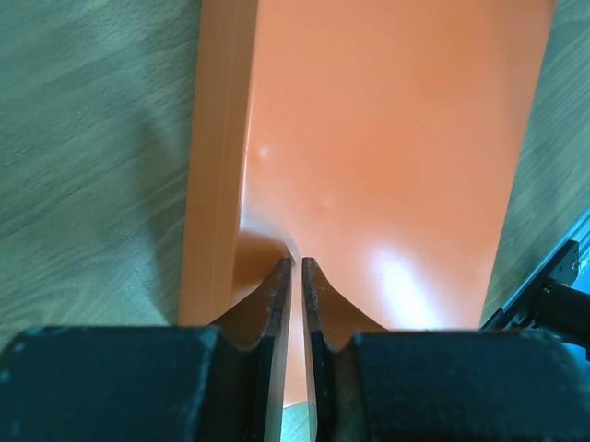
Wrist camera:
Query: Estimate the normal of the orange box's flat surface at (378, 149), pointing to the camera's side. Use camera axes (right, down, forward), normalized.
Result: x=0.54, y=0.21, z=-0.82
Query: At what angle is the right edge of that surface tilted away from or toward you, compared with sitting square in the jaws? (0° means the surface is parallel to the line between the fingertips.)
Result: 33 degrees away
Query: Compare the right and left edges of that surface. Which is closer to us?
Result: Left
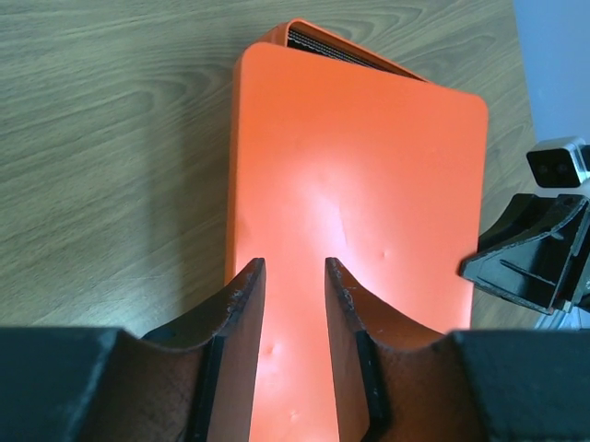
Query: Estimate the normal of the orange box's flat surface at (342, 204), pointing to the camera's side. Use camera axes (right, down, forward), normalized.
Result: x=0.38, y=0.03, z=-0.93
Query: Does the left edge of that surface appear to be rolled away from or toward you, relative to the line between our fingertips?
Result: Toward
